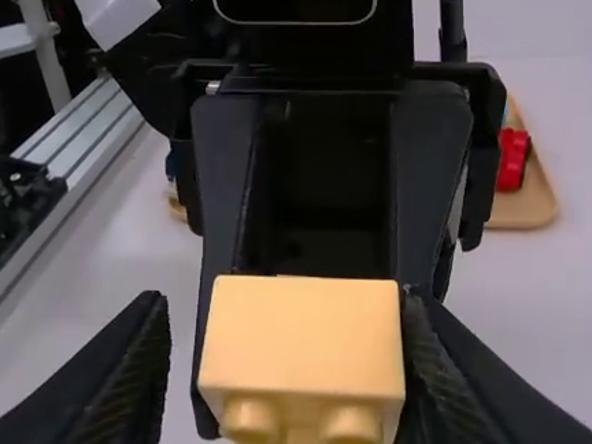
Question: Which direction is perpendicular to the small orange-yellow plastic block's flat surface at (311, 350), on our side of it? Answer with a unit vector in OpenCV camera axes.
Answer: x=-0.05, y=-0.47, z=-0.88

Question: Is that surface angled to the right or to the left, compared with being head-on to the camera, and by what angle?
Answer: 2 degrees left.

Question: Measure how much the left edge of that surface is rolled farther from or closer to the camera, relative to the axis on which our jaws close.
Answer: 4 degrees farther.

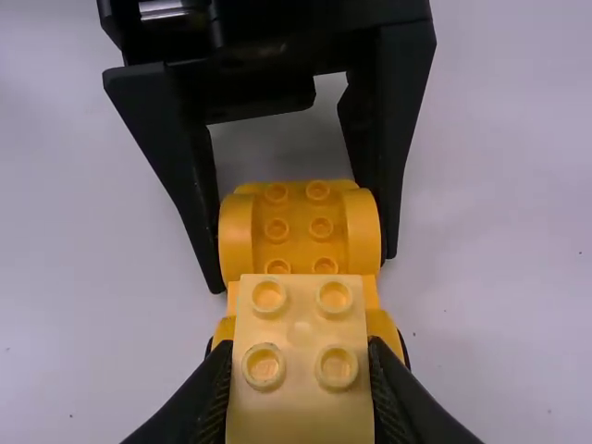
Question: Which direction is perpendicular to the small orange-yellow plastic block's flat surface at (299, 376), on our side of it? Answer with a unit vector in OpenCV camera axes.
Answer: x=-0.02, y=-0.52, z=-0.85

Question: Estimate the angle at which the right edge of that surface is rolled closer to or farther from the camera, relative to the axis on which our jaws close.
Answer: 0 degrees.

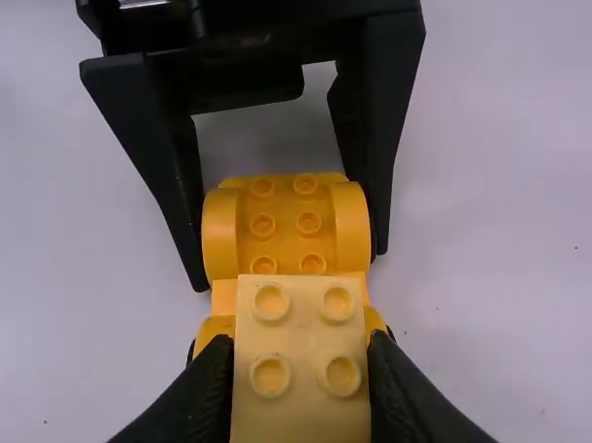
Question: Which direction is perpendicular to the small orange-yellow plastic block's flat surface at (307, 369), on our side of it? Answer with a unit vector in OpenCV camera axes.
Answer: x=0.06, y=-0.42, z=-0.90

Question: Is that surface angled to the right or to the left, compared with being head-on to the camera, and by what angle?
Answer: 5 degrees right.

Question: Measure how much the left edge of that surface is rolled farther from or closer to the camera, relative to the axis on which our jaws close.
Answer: 4 degrees closer.

